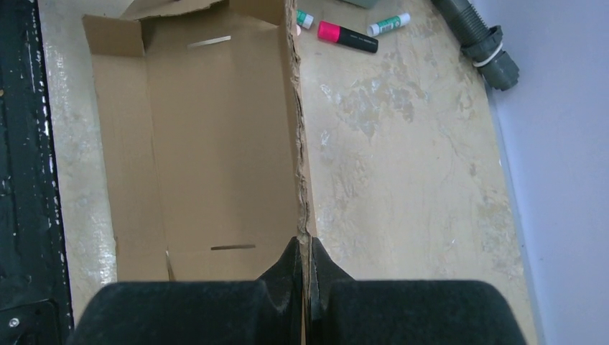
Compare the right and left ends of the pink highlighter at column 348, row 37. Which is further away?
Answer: right
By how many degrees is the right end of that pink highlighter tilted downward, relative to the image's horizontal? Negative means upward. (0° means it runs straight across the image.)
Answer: 17
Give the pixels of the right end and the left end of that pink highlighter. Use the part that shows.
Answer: column 378, row 47 and column 317, row 28
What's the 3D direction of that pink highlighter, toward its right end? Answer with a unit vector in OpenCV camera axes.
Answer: x=0.95, y=0.15, z=0.28
